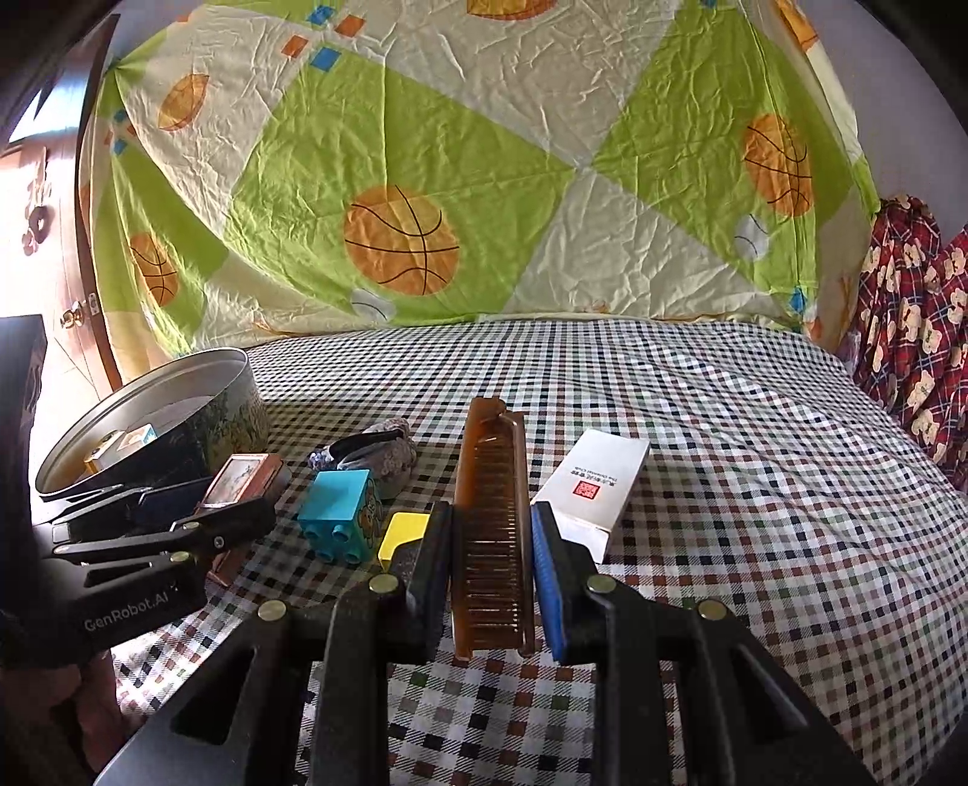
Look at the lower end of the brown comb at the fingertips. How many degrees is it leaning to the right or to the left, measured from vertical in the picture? 1° to the left
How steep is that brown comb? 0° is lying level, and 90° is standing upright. 18°
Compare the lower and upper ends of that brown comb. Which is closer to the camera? The lower end
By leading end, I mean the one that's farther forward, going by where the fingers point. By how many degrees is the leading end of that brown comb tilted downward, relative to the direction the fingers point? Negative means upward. -34
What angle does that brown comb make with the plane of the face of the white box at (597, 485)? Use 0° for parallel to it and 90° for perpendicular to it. 18°
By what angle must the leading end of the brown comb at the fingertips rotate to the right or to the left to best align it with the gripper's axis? Turn it 1° to the left
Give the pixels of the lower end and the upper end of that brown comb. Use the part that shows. (491, 660) and (494, 397)
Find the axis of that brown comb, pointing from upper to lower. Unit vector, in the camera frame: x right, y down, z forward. (-0.02, 0.70, -0.71)
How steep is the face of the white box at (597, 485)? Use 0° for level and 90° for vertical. 0°
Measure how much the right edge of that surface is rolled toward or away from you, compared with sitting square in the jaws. 5° toward me
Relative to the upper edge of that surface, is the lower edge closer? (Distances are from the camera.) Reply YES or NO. YES
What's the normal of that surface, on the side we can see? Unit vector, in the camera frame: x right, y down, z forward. (-0.08, -0.89, -0.45)
